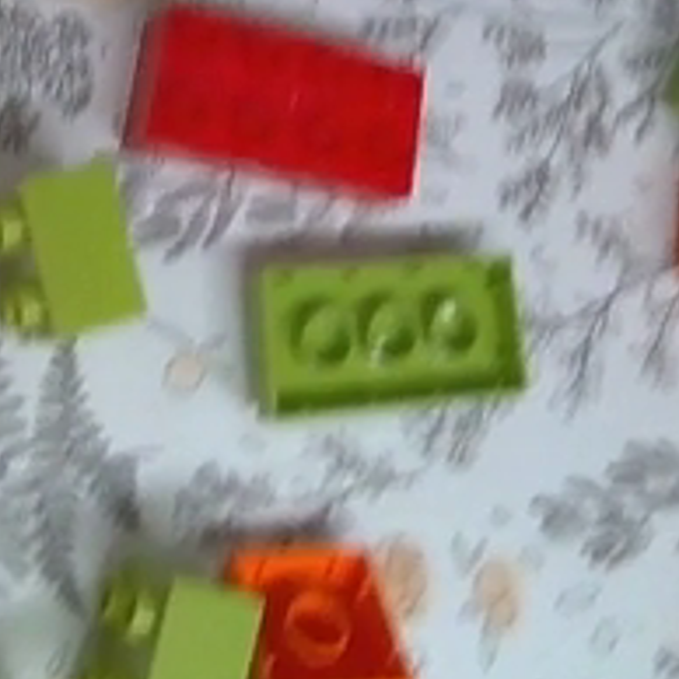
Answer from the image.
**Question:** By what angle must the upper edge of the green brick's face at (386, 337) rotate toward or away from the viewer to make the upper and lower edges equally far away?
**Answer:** turn it toward the viewer by 3°

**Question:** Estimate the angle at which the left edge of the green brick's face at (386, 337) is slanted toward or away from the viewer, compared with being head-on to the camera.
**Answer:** toward by 28°

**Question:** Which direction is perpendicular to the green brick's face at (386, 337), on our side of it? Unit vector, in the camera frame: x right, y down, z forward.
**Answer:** (0.43, -0.04, -0.90)

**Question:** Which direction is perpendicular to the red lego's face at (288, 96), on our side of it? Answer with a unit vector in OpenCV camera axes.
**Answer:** (0.41, 0.04, -0.91)

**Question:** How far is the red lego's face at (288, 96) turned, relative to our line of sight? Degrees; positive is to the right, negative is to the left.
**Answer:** 22

